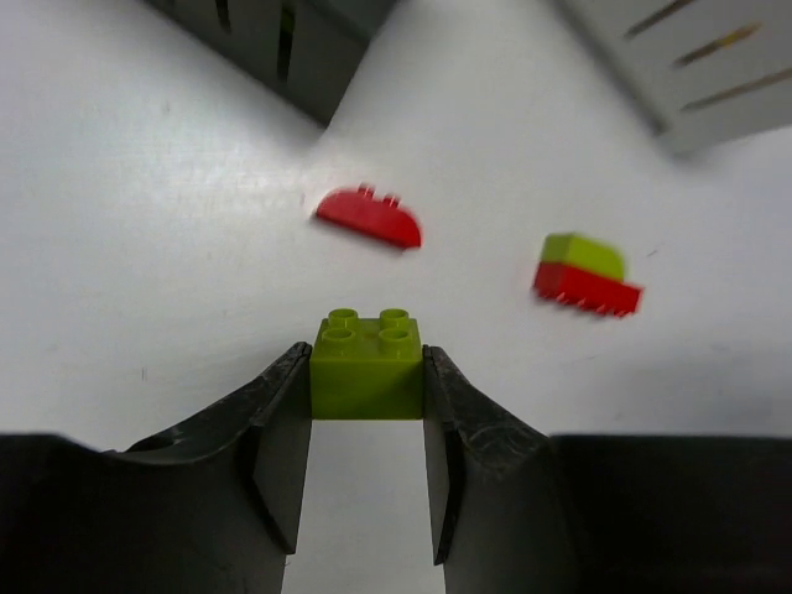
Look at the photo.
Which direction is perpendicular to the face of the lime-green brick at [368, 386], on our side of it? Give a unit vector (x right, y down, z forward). [0.01, 0.39, -0.92]
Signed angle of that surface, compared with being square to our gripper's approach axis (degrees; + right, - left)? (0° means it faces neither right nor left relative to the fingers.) 0
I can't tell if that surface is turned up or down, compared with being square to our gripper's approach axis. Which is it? up
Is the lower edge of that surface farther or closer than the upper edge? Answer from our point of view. farther
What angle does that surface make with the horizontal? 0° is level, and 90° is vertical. 23 degrees
